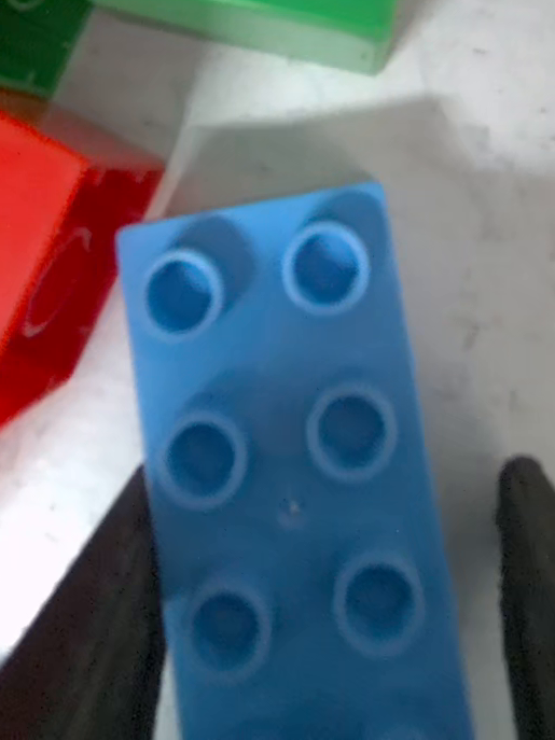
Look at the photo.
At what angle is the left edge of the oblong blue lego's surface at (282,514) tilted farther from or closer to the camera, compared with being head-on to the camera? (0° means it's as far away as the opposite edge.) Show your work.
Normal (right, down, forward): (-0.12, 0.24, -0.96)
Result: farther from the camera by 7 degrees
